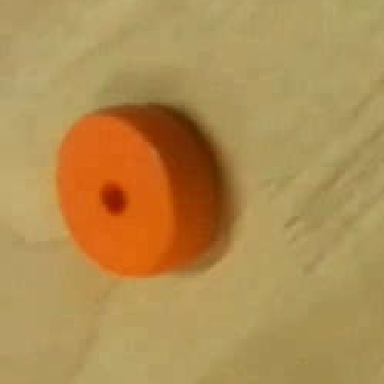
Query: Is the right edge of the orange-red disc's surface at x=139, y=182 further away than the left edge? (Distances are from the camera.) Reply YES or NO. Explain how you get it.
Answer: Normal (right, down, forward): (-0.79, 0.18, -0.58)
Result: NO
